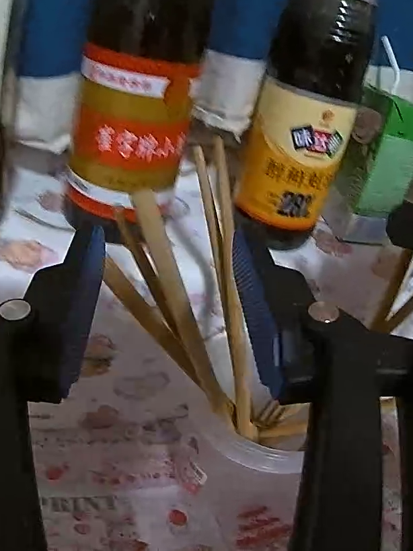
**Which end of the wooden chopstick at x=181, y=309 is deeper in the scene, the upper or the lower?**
The lower end.

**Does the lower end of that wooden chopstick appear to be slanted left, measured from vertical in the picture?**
Nope.

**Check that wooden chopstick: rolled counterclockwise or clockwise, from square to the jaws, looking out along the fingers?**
Counterclockwise.

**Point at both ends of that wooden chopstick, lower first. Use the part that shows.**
x=225, y=424 and x=139, y=191

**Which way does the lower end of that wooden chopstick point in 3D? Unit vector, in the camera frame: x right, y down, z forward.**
(0.22, 0.73, 0.65)

